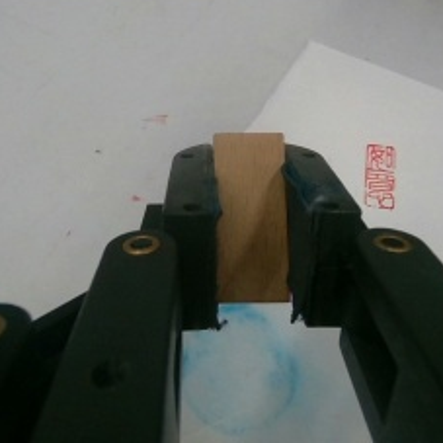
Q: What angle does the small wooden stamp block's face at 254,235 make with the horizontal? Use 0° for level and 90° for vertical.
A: 22°.
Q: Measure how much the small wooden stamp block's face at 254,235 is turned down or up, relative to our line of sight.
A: 5° down.
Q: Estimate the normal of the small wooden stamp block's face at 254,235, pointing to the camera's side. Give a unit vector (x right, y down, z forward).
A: x=0.03, y=0.05, z=-1.00
